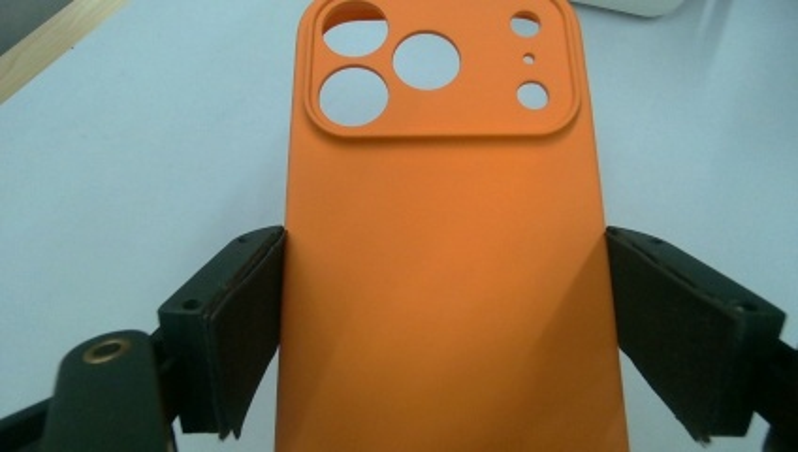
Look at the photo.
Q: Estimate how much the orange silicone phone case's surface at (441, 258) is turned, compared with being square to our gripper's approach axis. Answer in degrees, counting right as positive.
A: 0
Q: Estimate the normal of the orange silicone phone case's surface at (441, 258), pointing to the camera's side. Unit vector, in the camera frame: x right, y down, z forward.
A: [0.00, -0.19, -0.98]
